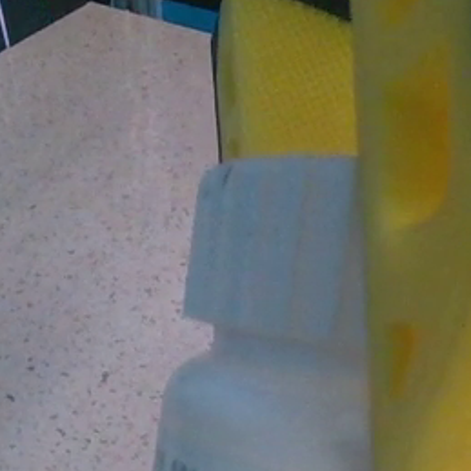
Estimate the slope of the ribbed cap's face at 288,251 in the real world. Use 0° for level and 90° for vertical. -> 52 degrees.
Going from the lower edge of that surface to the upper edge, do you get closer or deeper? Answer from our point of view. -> Deeper.
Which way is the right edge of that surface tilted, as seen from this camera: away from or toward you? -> Toward me.
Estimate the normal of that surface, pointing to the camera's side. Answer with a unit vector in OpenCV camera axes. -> [-0.53, -0.15, -0.83]
